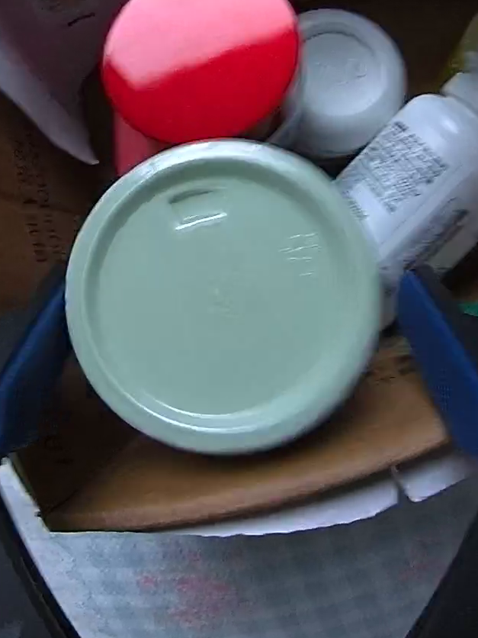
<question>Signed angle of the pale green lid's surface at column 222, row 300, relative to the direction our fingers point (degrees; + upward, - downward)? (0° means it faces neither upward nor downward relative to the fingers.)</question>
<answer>33</answer>
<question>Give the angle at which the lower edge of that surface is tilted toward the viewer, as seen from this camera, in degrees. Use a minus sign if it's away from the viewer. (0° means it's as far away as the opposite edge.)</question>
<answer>-1</answer>
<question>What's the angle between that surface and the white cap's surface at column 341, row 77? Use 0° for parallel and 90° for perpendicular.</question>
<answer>5 degrees</answer>
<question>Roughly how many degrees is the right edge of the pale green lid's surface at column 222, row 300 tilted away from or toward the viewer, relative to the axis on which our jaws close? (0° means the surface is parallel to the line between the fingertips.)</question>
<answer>toward by 5 degrees</answer>
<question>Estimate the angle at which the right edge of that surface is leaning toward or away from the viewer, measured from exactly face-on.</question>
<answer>toward by 7 degrees</answer>
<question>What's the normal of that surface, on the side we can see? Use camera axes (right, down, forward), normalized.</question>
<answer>[-0.09, 0.06, -0.99]</answer>
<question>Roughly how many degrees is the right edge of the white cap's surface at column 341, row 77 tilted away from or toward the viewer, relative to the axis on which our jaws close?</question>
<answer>0 degrees</answer>
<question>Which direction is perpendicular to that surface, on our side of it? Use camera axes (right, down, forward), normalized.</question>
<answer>[0.00, 0.05, -1.00]</answer>
